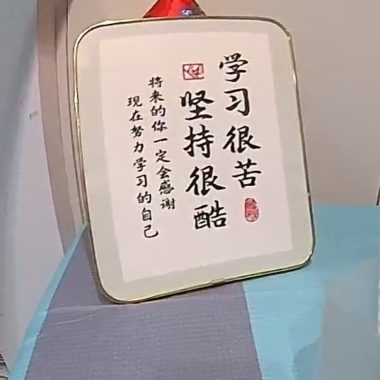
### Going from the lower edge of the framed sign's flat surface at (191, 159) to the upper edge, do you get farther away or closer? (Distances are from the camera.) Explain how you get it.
Normal (right, down, forward): (0.20, -0.10, -0.98)
Result: farther away

